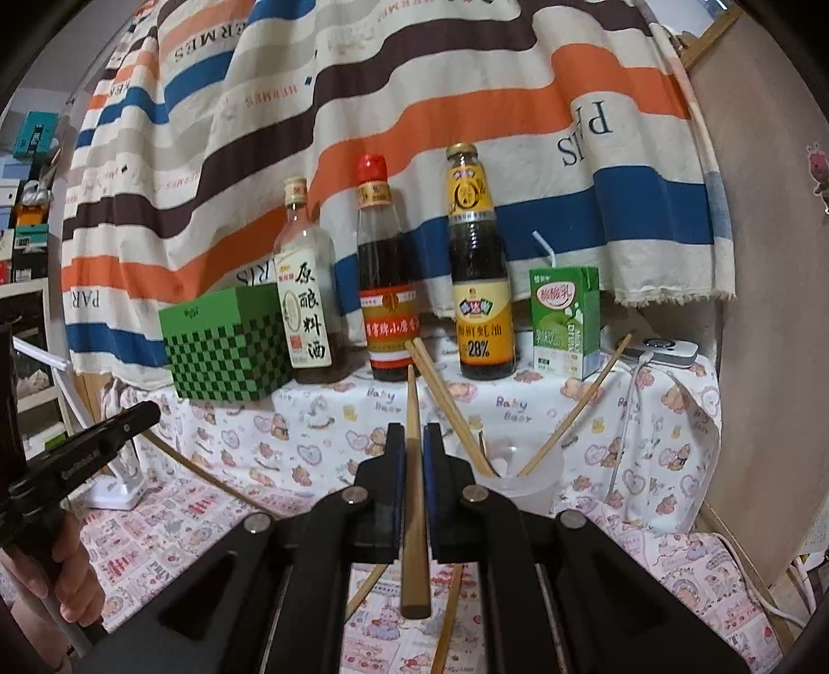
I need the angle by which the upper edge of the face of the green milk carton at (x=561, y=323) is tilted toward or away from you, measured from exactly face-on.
10 degrees toward
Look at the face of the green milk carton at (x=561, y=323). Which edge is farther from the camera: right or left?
left
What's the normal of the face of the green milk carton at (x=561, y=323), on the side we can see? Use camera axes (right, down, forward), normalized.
[-0.85, 0.18, -0.50]
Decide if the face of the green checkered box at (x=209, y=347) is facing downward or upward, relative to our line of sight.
down
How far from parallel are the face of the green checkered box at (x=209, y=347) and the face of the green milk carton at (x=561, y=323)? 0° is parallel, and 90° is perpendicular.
48 degrees
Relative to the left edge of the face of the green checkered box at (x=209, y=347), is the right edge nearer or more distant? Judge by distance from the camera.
nearer
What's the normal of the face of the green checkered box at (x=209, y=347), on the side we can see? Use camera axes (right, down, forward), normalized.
[-0.18, 0.23, -0.96]
